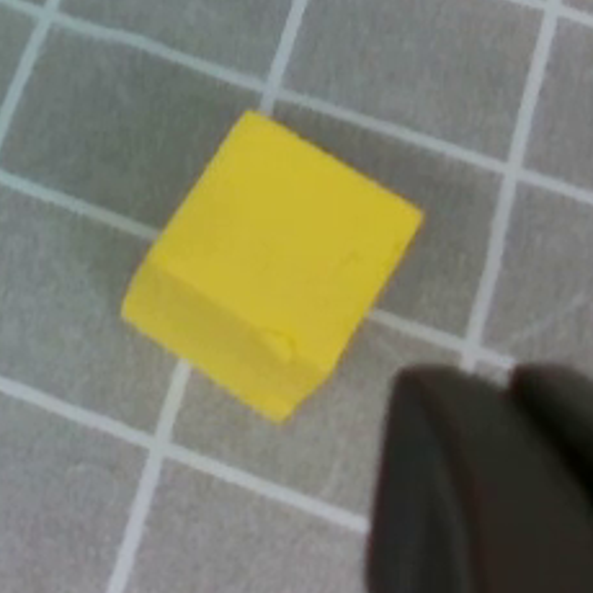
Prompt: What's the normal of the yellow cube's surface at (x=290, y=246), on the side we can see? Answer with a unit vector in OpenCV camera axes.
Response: x=0.23, y=-0.30, z=-0.93

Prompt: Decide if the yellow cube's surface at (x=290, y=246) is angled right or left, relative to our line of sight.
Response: Right.

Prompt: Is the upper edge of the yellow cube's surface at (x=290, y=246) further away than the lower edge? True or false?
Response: True.

